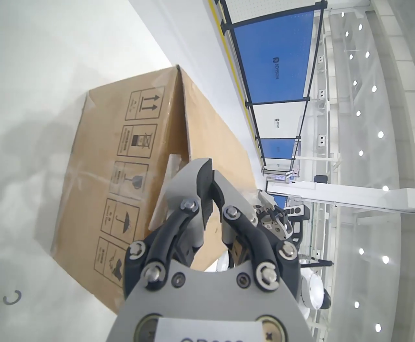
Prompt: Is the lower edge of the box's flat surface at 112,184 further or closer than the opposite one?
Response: Closer

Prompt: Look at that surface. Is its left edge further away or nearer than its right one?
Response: Further away

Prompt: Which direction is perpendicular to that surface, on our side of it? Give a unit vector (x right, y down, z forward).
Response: [-0.42, -0.17, -0.89]

